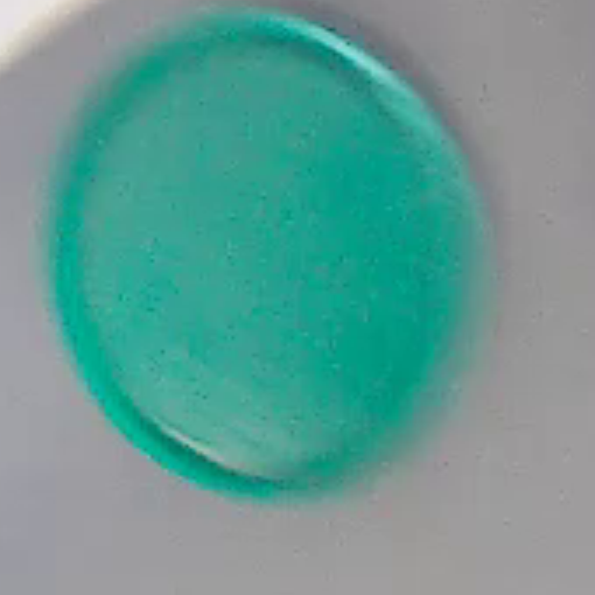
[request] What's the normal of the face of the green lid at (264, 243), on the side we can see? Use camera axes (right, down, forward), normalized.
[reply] [-0.23, 0.01, -0.97]
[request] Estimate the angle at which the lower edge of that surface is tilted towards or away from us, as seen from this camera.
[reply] 3 deg towards us
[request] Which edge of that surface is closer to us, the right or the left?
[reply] the right edge
